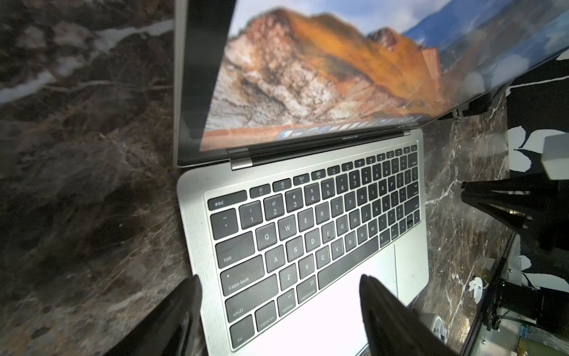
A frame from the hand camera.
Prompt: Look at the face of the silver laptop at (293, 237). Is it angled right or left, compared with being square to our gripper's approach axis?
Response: Right

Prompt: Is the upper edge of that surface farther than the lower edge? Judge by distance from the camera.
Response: No

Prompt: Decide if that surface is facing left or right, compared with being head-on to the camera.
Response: Right

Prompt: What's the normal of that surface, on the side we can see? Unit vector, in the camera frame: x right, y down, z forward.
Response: [0.55, 0.07, -0.83]

